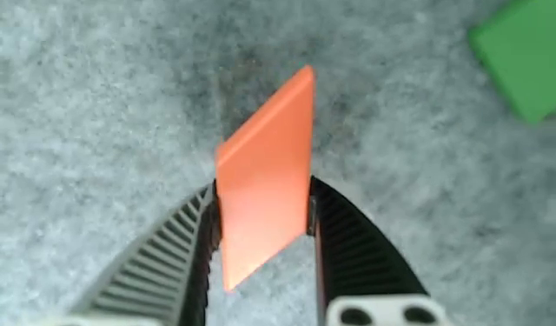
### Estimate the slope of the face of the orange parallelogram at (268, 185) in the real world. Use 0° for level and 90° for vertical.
5 degrees

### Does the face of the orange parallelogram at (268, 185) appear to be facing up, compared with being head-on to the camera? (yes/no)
no

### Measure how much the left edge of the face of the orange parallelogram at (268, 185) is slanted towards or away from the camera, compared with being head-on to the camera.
2 degrees towards

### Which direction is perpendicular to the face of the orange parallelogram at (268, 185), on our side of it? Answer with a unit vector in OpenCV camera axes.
[0.05, 0.53, -0.85]

